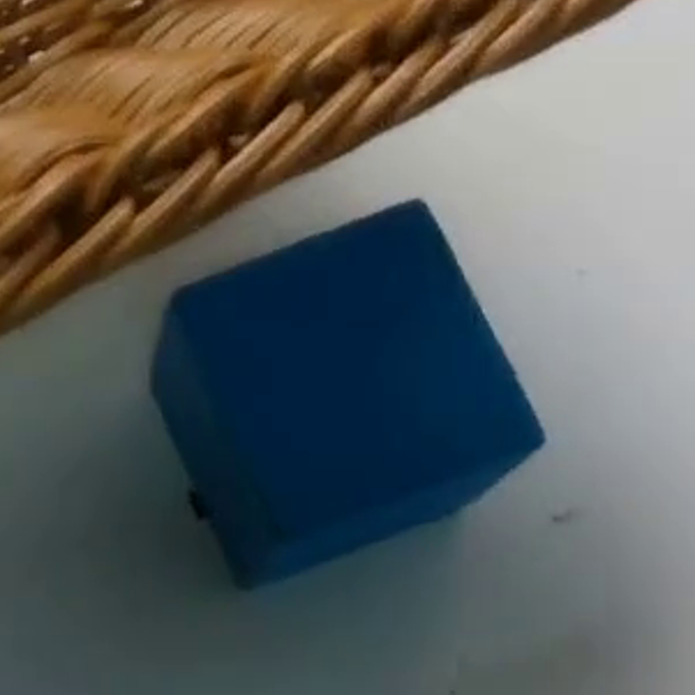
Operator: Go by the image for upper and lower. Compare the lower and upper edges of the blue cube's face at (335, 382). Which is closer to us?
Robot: Lower.
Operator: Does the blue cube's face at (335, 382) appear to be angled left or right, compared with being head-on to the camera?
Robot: Right.
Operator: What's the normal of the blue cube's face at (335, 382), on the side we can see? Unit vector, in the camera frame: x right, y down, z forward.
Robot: [0.15, -0.35, -0.92]
